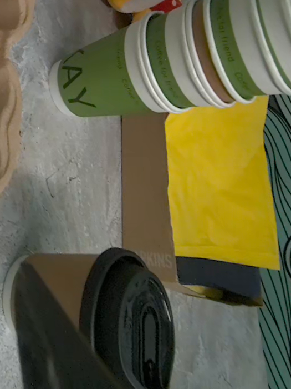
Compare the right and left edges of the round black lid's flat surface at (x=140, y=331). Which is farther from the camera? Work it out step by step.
Normal (right, down, forward): (0.88, -0.06, -0.47)
Result: the right edge

